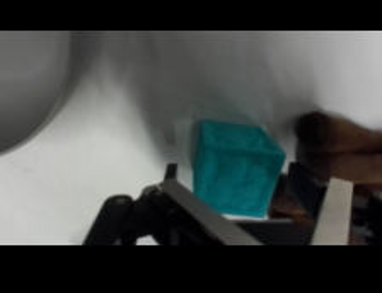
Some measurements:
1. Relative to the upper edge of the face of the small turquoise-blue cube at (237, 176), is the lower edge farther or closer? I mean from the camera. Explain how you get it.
Normal (right, down, forward): x=0.00, y=0.38, z=-0.92
Result: Farther
